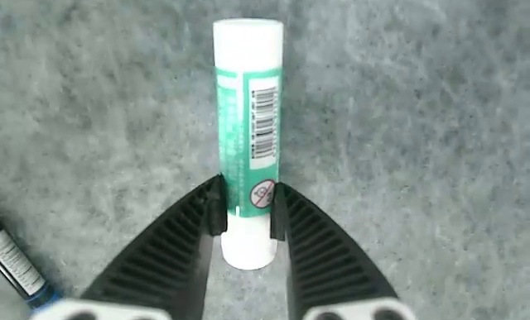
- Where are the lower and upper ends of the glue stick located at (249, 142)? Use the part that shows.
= (247, 269) and (251, 19)
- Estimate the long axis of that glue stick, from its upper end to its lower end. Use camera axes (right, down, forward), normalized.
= x=-0.03, y=0.88, z=0.48
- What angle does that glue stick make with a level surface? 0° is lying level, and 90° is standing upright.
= 4 degrees
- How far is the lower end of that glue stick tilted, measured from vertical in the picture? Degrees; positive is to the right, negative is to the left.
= -1
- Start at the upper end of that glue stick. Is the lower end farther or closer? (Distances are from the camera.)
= Farther
